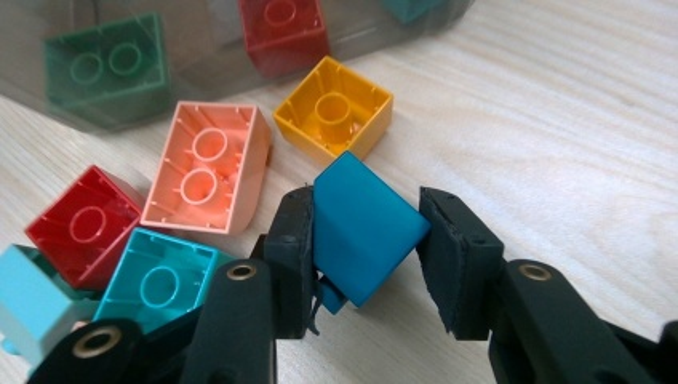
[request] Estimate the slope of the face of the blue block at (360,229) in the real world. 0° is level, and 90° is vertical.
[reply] 7 degrees.
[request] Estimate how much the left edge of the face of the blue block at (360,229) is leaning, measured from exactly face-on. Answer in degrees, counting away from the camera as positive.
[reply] 8
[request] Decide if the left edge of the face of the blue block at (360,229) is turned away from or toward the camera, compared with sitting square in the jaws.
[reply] Away from the camera.
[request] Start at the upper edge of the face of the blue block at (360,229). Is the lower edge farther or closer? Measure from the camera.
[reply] Closer.
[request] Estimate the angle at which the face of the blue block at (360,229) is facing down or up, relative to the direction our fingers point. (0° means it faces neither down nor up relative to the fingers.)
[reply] 32 degrees up.
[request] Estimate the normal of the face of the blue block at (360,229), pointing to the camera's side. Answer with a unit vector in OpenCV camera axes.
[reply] x=-0.19, y=-0.24, z=-0.95
